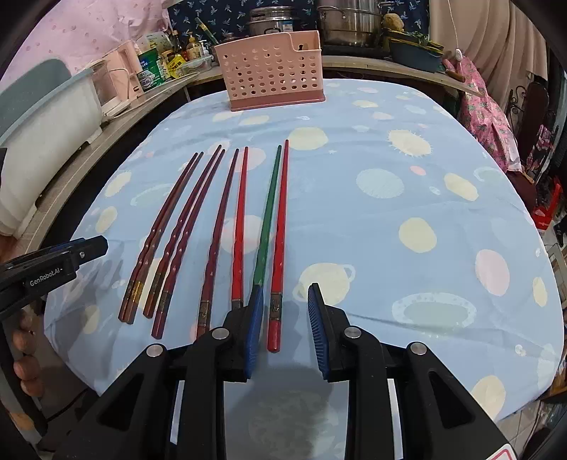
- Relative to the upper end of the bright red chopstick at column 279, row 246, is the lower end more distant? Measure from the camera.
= no
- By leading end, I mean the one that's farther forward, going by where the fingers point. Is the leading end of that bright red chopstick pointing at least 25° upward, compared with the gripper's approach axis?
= yes
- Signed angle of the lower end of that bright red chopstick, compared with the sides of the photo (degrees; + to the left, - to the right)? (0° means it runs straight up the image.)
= 4
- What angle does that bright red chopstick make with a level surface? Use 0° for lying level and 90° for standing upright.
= 0°
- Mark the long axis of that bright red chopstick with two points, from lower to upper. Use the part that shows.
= column 273, row 352 and column 286, row 139
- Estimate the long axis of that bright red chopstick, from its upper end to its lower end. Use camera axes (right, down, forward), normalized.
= x=-0.04, y=0.79, z=-0.61
